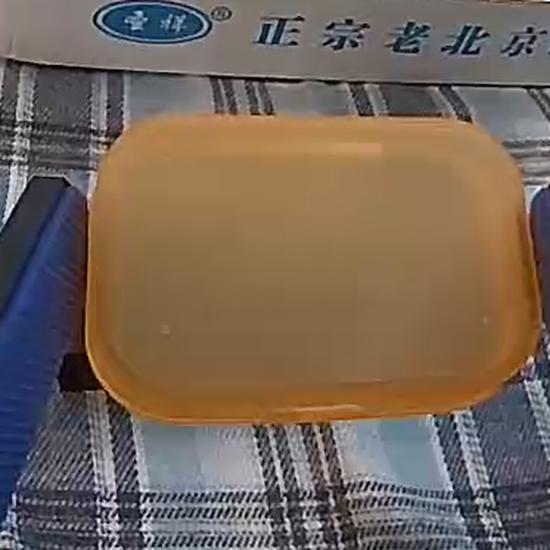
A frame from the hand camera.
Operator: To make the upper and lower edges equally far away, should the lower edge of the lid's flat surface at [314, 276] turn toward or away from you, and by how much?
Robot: Turn it 7 degrees away from me
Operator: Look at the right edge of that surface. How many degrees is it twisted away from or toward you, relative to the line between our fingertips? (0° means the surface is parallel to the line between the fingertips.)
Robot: 11 degrees away from me
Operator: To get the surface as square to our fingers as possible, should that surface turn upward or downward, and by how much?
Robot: Turn it 43 degrees downward
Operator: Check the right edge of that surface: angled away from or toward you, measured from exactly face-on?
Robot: Away from me
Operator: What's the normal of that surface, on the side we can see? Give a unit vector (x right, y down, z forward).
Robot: x=0.18, y=-0.12, z=-0.98
